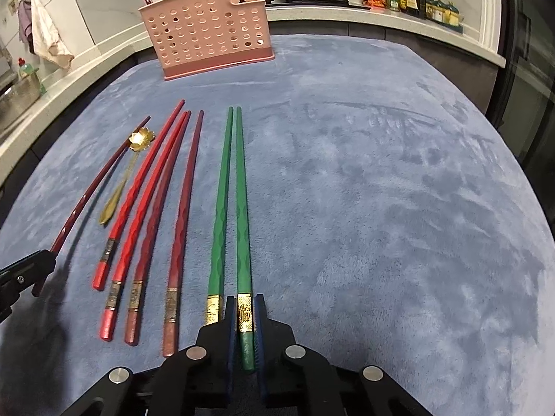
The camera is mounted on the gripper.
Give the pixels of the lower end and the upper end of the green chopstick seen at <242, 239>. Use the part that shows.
<247, 372> and <238, 106>

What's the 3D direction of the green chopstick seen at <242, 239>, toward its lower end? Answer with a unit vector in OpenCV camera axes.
x=0.11, y=0.76, z=-0.64

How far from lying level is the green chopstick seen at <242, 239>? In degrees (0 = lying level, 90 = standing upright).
2°

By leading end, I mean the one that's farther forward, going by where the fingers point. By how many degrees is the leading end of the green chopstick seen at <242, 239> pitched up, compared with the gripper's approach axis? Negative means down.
42

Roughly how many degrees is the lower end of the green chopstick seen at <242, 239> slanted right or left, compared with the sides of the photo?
right by 2°

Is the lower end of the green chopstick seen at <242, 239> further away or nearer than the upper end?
nearer

